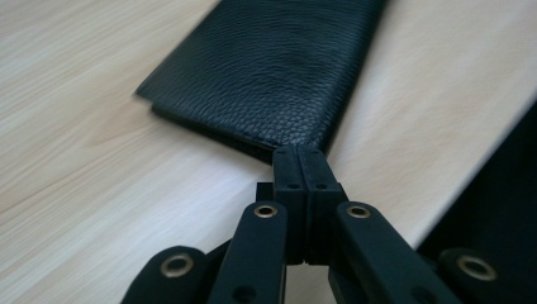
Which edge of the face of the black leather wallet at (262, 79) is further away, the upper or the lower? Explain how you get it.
Normal (right, down, forward): [-0.07, -0.50, -0.87]
Result: upper
